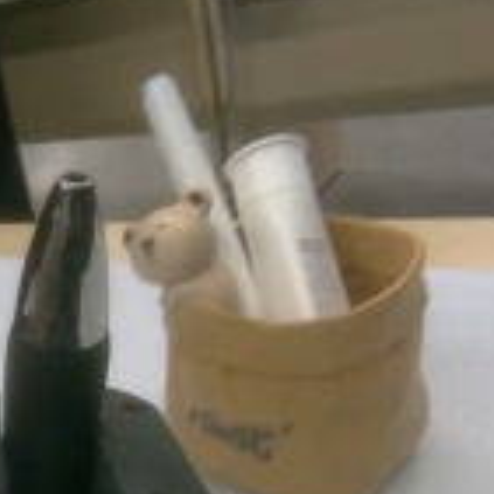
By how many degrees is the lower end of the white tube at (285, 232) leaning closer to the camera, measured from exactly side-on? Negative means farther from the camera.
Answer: 24
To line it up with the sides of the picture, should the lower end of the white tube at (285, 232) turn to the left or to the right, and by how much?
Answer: turn it to the left by 16°
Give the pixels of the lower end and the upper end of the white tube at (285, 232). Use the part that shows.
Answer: (310, 321) and (259, 141)
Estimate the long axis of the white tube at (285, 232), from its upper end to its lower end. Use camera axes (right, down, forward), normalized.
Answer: [0.25, 0.88, -0.41]
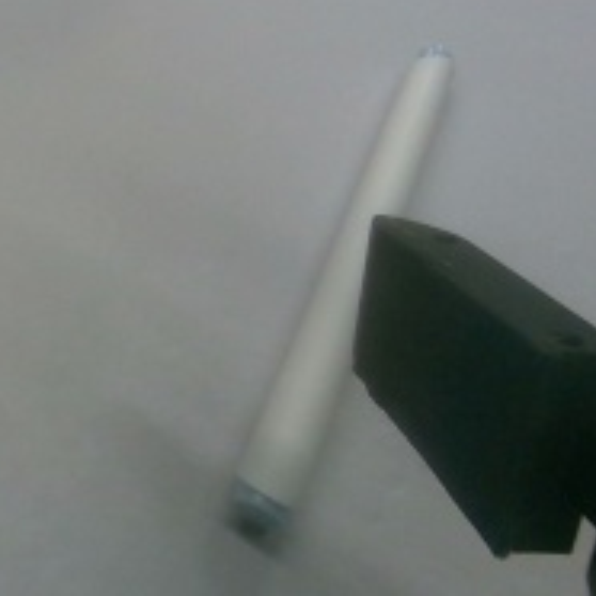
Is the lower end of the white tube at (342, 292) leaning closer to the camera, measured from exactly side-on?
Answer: yes
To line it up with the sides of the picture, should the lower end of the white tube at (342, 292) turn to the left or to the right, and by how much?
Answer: turn it to the right by 21°
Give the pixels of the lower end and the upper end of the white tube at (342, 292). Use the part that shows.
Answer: (249, 535) and (434, 45)
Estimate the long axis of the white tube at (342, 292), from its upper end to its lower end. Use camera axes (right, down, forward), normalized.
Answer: [-0.32, 0.75, -0.58]
